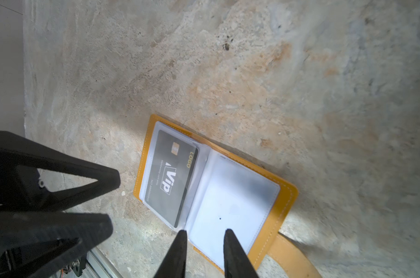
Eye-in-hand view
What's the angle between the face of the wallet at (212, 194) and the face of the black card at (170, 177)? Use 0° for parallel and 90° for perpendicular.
1 deg
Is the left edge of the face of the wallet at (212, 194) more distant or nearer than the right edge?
more distant
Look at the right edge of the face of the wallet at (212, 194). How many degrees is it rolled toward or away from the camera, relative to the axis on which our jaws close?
toward by 28 deg
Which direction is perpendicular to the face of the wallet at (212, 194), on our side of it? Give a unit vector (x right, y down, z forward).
x=-0.43, y=0.04, z=-0.90
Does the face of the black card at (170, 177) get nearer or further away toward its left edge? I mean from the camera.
further away
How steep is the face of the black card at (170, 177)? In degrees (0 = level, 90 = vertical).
0 deg
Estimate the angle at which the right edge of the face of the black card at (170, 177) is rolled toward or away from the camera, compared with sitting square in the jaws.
toward by 29 deg
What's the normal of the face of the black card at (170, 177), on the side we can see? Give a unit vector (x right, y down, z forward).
x=-0.45, y=0.05, z=-0.89
